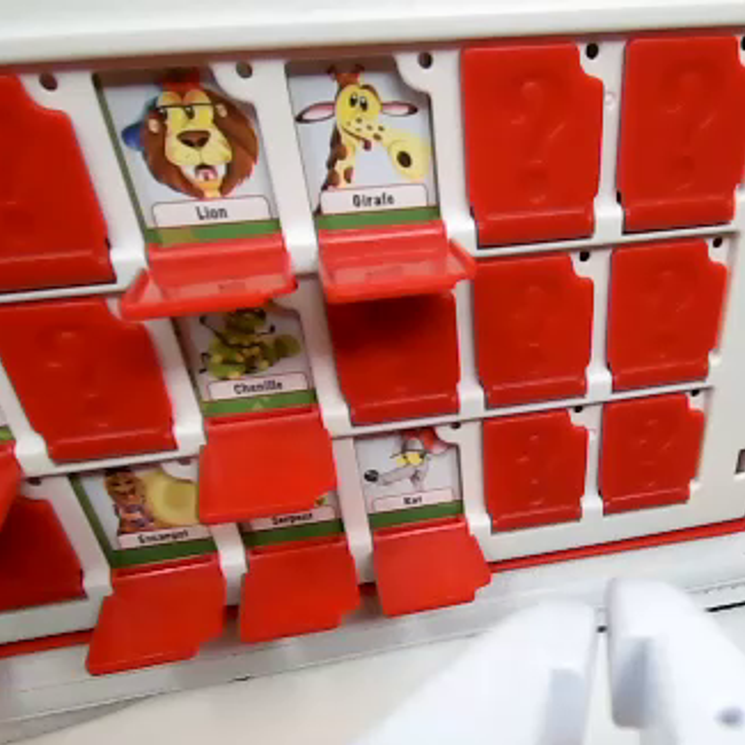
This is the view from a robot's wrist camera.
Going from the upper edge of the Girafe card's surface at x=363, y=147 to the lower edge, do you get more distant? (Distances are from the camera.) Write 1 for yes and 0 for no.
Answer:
1
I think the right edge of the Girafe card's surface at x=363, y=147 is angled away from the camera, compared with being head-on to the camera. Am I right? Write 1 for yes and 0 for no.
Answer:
1
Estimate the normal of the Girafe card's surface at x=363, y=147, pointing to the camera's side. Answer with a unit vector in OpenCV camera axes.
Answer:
x=0.15, y=0.52, z=-0.84
